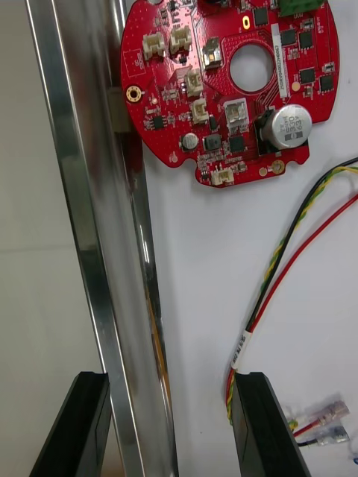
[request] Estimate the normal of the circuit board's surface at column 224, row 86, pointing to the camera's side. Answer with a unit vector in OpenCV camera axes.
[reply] [0.07, 0.24, -0.97]
